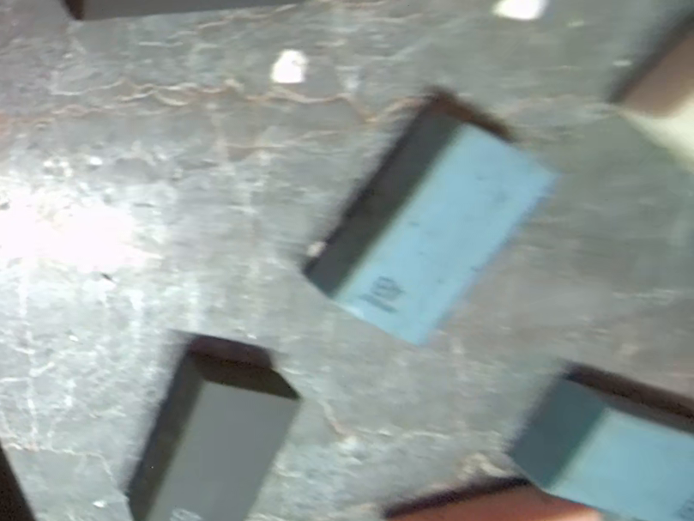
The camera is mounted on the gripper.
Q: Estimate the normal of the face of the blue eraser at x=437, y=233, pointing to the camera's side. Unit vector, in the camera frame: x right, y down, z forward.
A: [0.58, 0.48, -0.66]
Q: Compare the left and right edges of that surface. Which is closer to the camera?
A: The left edge
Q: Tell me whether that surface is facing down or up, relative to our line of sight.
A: Down
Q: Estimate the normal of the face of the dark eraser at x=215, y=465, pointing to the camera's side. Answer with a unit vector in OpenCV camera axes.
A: [0.57, 0.48, -0.67]
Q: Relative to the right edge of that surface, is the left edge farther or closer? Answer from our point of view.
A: Closer
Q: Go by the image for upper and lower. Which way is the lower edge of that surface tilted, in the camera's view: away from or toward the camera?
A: Away from the camera
